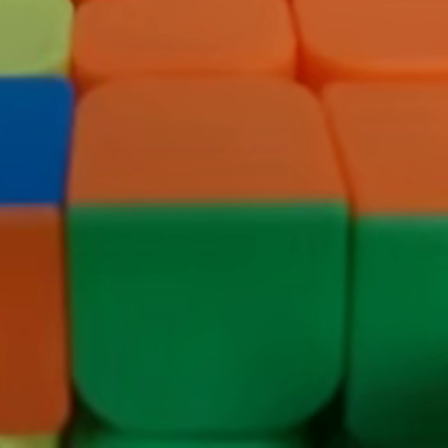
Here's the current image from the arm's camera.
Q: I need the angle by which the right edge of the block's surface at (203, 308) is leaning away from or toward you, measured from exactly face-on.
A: Away by 2 degrees.
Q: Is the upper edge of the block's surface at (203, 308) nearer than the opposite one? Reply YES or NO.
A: YES
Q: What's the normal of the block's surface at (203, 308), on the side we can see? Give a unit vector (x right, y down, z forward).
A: (0.04, 0.53, -0.84)
